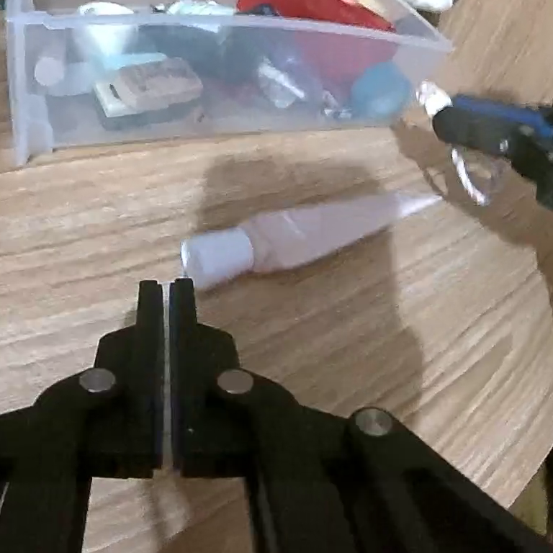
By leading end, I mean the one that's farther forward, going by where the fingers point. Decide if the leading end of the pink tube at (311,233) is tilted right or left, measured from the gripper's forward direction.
Right
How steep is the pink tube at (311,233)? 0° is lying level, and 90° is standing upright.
4 degrees
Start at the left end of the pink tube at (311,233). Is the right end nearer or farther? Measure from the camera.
Farther
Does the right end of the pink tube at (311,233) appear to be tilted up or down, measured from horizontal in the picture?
Up
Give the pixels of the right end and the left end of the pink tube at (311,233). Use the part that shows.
(439,191) and (181,269)
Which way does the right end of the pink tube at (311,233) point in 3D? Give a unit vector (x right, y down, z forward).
[0.76, -0.25, 0.60]
